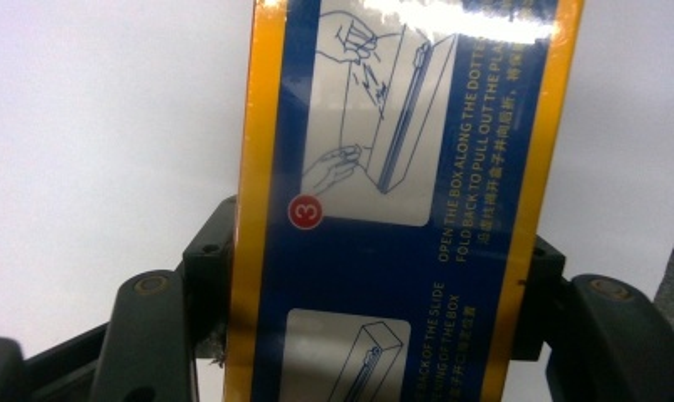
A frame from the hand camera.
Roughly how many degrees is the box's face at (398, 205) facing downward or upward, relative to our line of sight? 10° down.
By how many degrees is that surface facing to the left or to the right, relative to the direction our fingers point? 4° left.
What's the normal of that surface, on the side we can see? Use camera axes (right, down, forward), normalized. x=-0.01, y=0.16, z=-0.99
